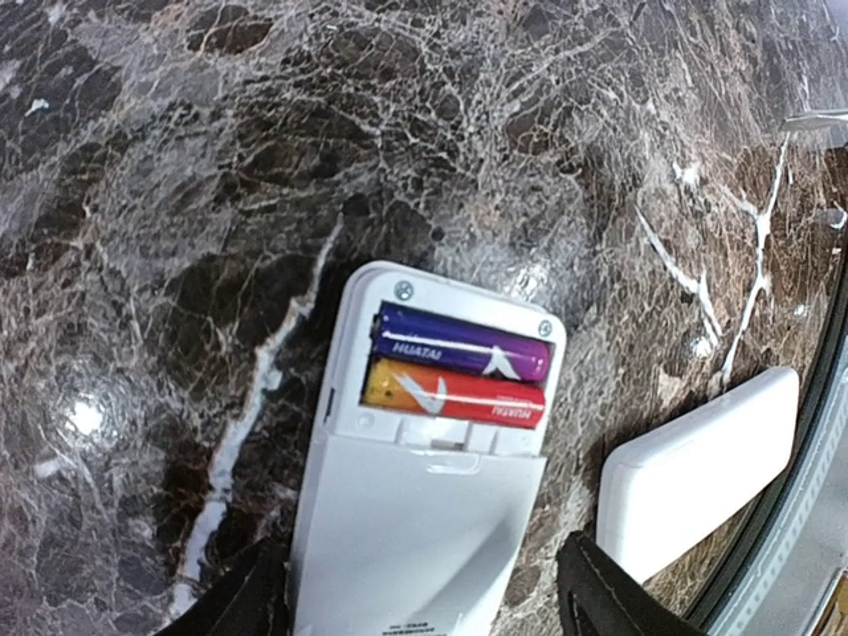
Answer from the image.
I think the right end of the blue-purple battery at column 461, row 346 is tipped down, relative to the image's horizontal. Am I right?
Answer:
yes
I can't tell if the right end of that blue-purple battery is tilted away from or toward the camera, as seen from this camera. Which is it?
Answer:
away from the camera
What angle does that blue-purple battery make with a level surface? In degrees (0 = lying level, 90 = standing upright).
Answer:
1°
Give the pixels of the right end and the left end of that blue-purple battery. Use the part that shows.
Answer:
column 549, row 366 and column 374, row 326
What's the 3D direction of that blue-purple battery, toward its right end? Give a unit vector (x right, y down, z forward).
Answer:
(0.90, 0.23, 0.37)
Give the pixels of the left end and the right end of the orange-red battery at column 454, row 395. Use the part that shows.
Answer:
column 365, row 378 and column 543, row 410
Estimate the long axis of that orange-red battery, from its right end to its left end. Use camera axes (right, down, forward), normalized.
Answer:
(-0.90, -0.23, -0.36)
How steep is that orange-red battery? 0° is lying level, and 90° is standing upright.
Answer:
2°
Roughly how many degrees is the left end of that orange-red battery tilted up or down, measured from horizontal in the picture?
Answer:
10° up
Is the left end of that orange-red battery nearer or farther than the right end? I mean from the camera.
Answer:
nearer
